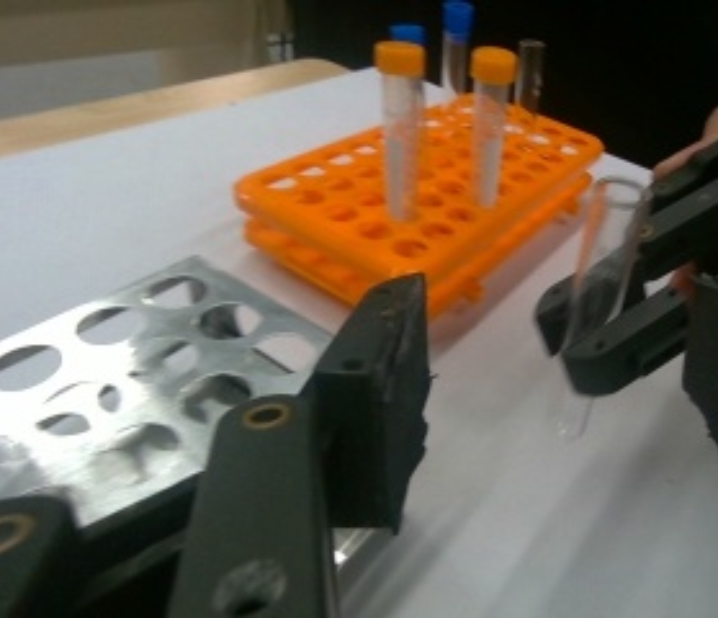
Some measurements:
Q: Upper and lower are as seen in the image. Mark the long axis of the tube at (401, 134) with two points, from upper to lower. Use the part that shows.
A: (402, 42) and (400, 220)
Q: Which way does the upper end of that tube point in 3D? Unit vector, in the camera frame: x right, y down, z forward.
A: [-0.03, -0.82, -0.58]
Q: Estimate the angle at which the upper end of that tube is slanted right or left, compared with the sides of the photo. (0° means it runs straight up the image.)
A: Right by 1°.
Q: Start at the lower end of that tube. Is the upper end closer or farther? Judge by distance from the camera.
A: Closer.
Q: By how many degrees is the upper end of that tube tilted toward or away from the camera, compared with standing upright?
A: Away from the camera by 5°.
